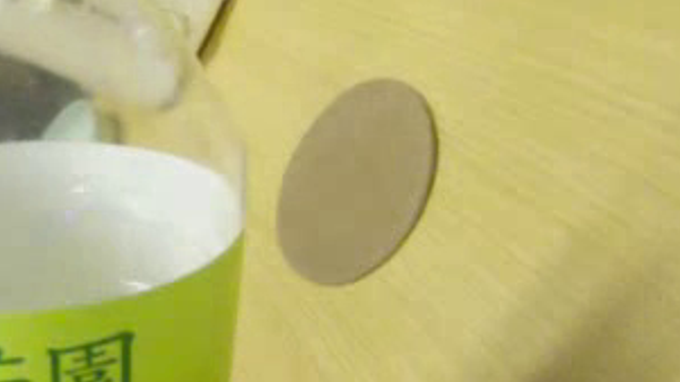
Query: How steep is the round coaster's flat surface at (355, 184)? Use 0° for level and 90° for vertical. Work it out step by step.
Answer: Normal (right, down, forward): [-0.76, -0.34, -0.55]
Up: [-0.76, -0.34, -0.56]
Result: 1 deg.
